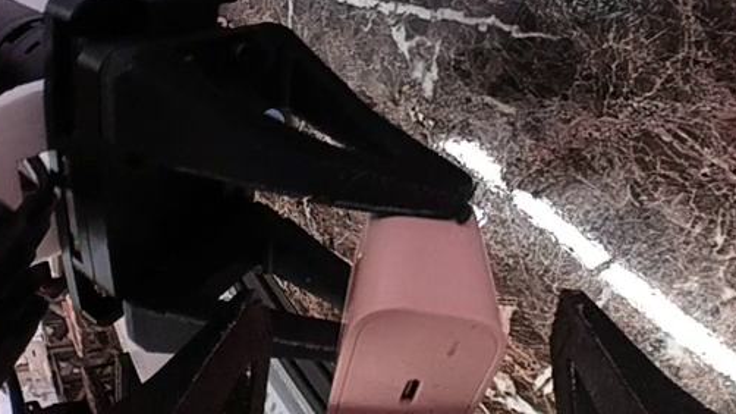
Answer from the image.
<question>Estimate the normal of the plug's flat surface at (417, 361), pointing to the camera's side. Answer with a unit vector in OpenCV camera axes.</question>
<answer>[-0.07, 0.51, -0.86]</answer>
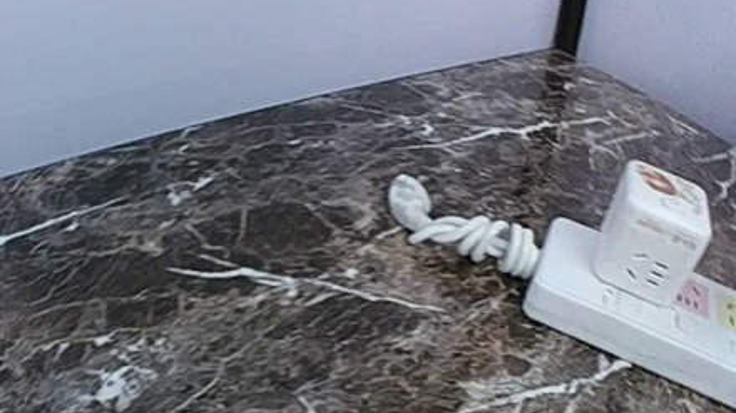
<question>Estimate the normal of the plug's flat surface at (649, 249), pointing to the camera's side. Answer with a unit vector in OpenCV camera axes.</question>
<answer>[-0.40, 0.50, -0.77]</answer>
